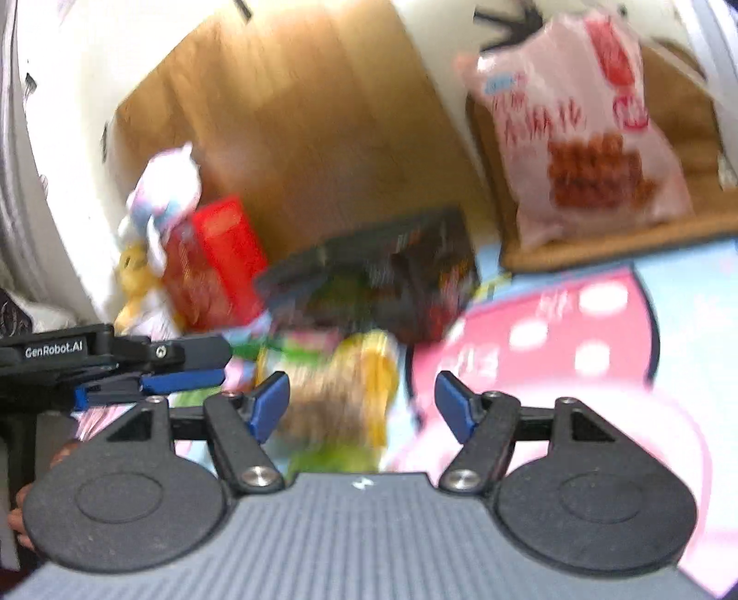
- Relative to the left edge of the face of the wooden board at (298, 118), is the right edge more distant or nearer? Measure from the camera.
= Nearer
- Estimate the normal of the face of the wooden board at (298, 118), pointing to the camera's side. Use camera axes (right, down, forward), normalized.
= [-0.38, 0.48, -0.79]
